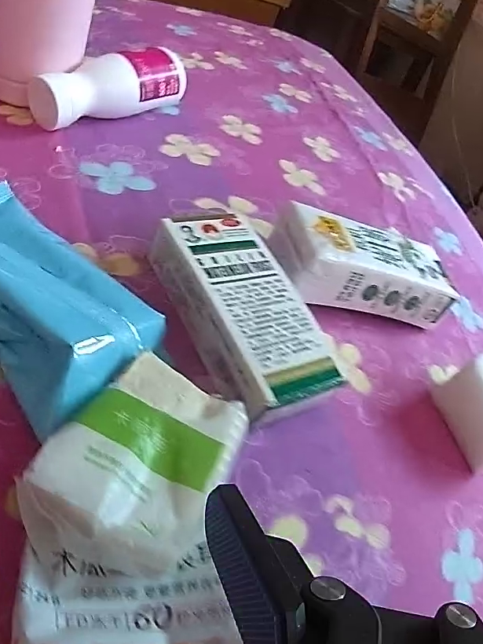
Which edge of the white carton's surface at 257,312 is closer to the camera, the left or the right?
left
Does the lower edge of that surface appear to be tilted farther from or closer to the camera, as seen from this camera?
closer
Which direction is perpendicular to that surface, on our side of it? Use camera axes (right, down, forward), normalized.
x=0.41, y=-0.59, z=-0.70
